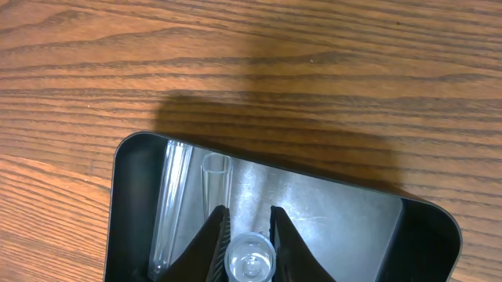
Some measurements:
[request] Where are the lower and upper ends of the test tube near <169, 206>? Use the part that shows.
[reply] <157, 280> and <179, 141>
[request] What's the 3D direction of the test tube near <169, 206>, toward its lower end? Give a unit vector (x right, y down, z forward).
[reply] x=-0.21, y=0.96, z=0.18
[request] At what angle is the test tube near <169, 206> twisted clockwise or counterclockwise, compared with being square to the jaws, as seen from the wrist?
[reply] 11 degrees CW.
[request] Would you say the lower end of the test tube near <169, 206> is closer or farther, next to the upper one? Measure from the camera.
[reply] Farther.
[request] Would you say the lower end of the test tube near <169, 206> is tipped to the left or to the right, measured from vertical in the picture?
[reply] Left.
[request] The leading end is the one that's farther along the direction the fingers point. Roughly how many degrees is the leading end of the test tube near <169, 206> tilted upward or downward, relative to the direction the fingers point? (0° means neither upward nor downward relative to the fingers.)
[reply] 73 degrees up.
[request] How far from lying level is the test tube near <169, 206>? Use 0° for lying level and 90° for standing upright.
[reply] 0 degrees.
